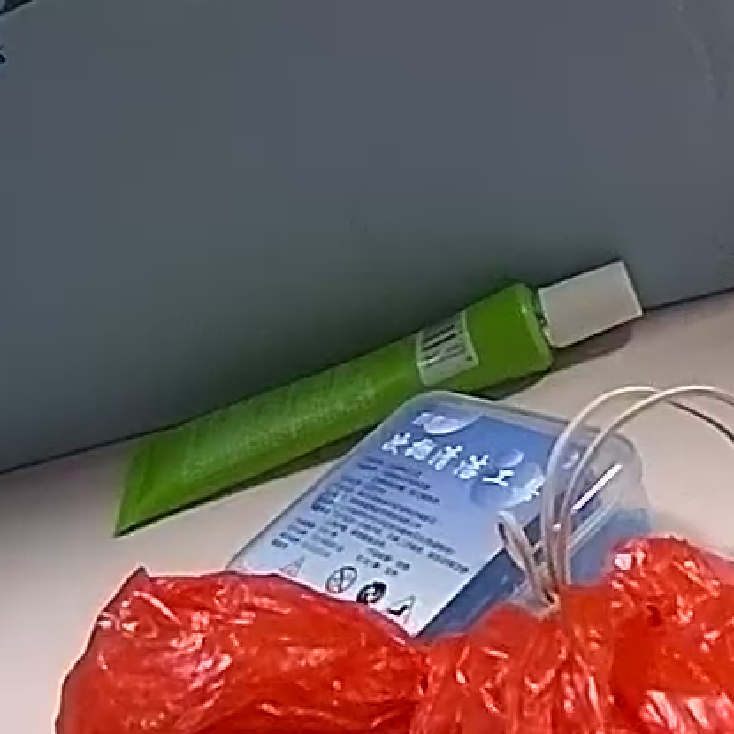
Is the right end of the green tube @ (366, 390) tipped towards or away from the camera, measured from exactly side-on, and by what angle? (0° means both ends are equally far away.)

Towards by 19 degrees

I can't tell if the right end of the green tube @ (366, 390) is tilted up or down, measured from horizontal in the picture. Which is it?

Up

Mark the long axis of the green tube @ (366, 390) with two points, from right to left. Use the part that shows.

(632, 286) and (104, 500)

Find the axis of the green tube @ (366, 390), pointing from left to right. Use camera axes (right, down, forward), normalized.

x=0.88, y=-0.35, z=-0.31

